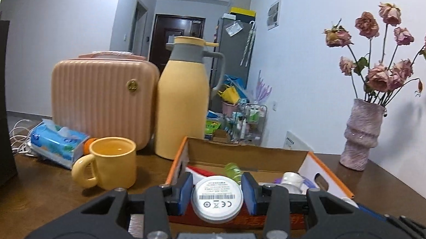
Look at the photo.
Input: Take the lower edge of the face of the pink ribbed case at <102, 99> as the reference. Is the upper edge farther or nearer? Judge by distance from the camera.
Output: Nearer
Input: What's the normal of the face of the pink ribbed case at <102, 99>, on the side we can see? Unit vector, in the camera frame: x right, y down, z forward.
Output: (0.13, 0.26, -0.96)
